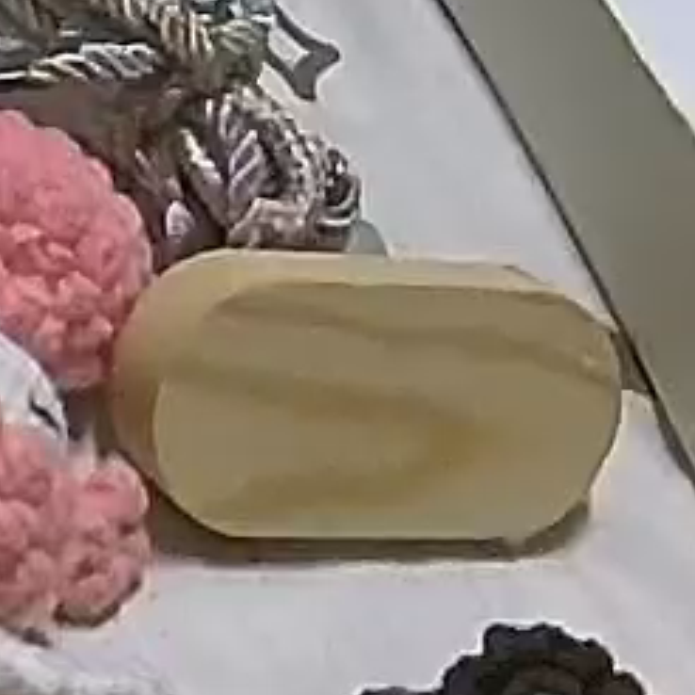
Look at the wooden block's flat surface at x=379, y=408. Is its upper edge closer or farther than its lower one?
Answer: closer
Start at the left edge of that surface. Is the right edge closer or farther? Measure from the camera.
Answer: farther
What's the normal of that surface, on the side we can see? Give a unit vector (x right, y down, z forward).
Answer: [0.42, 0.18, -0.89]
